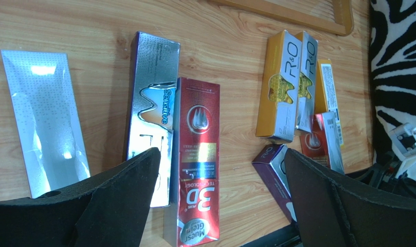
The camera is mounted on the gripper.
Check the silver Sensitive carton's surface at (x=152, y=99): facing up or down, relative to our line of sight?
Up.

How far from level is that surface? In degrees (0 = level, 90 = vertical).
1 deg.

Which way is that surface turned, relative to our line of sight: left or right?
Right.

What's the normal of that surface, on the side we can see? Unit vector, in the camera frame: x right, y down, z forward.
x=0.50, y=-0.09, z=-0.86

